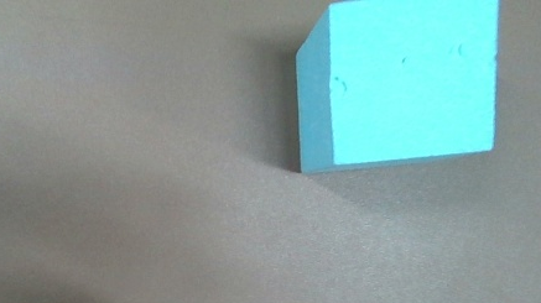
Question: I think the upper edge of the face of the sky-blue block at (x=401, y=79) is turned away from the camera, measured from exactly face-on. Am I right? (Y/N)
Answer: Y

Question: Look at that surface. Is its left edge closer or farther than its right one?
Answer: Closer

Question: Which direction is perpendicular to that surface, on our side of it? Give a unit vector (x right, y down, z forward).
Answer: x=0.15, y=-0.10, z=-0.98

